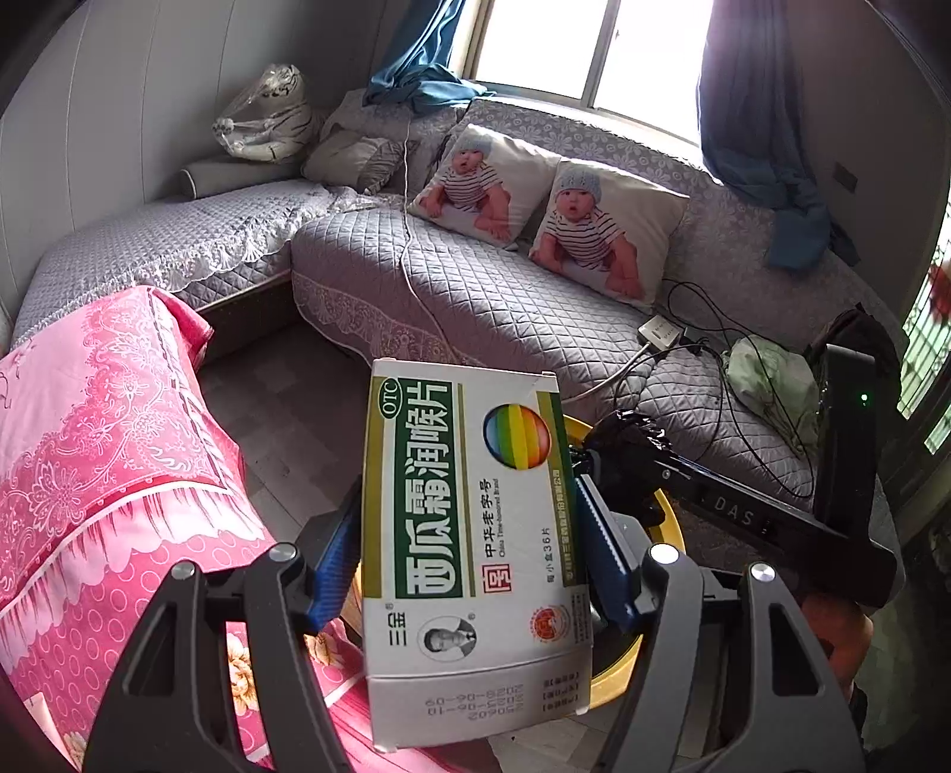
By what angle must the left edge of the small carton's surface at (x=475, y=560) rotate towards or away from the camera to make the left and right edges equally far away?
turn it 16° away from the camera
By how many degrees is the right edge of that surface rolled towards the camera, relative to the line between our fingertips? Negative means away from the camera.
-15
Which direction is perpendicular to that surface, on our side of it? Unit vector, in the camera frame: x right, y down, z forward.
[0.28, -0.50, -0.82]
